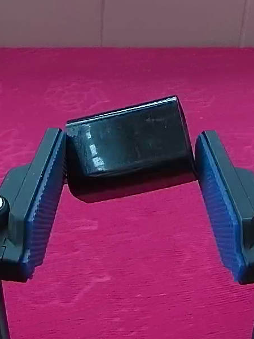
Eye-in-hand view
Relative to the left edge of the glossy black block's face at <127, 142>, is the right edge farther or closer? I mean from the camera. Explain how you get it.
Normal (right, down, forward): [-0.17, -0.20, -0.96]
Result: closer

